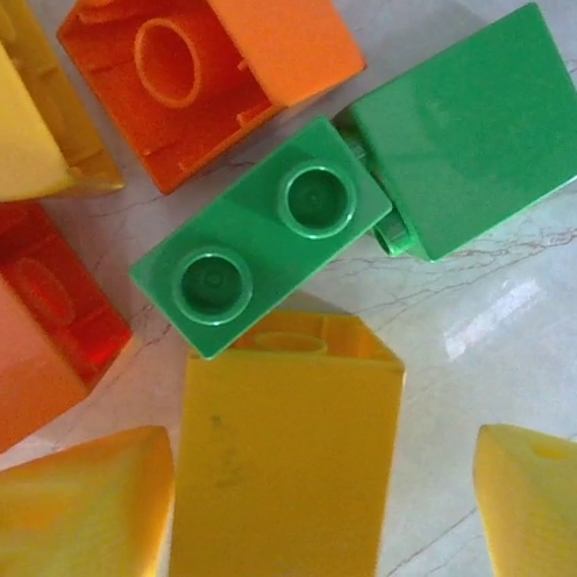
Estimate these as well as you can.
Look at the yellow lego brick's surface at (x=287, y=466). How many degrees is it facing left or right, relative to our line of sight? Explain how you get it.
Normal (right, down, forward): x=0.09, y=0.17, z=-0.98
Result: 6 deg right
